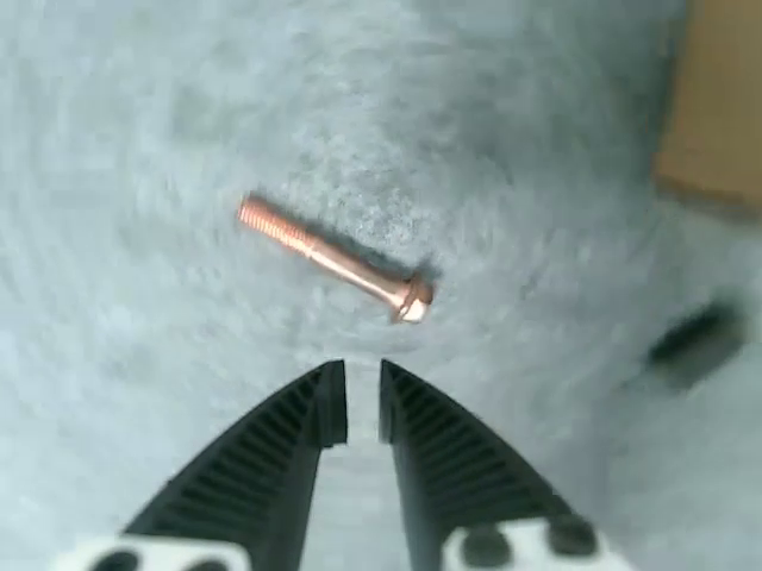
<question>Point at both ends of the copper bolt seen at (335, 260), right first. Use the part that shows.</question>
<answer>(426, 311) and (240, 206)</answer>
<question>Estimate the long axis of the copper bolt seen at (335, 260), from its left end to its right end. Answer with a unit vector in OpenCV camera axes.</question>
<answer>x=0.86, y=0.48, z=0.18</answer>
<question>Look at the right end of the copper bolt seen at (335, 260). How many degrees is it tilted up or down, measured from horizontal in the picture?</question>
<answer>29° down</answer>
